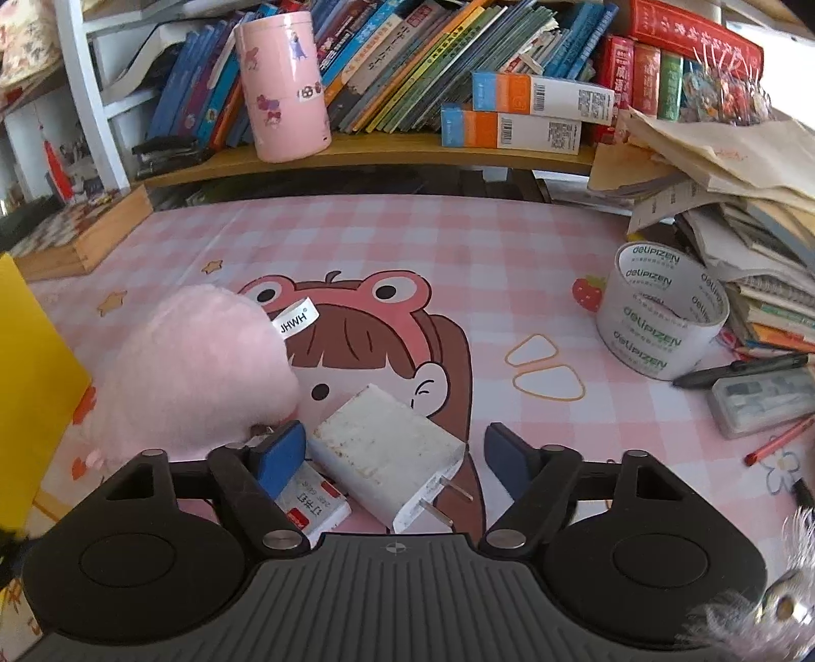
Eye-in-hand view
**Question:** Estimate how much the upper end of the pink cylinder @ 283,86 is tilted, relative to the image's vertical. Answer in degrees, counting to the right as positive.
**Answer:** -7

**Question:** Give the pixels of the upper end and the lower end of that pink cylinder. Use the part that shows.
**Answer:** 276,15 and 293,159

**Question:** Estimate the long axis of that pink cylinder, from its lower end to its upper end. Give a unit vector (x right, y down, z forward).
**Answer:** x=-0.01, y=-0.74, z=-0.68

